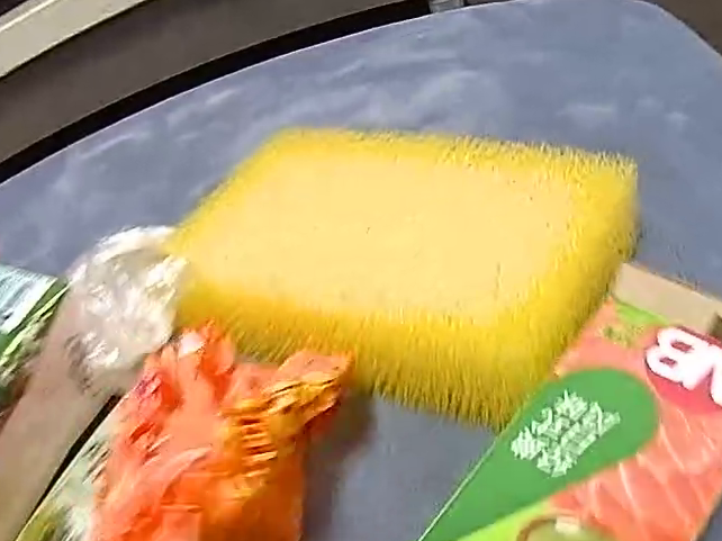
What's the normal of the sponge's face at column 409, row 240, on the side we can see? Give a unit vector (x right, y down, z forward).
x=-0.28, y=-0.71, z=-0.65
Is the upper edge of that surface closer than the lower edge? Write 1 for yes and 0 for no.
0
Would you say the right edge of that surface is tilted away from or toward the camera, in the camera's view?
toward
